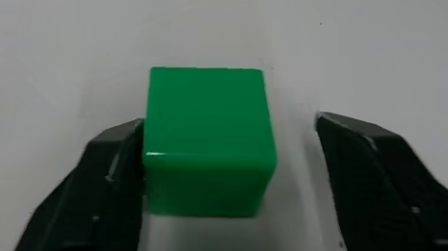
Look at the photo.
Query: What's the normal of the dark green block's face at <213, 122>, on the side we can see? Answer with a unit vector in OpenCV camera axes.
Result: (0.07, -0.58, -0.81)
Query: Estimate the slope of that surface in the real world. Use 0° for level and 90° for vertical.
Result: 3 degrees
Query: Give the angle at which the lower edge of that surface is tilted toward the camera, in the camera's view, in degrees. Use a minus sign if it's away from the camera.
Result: 36
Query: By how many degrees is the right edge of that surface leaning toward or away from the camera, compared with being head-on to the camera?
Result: 3 degrees away
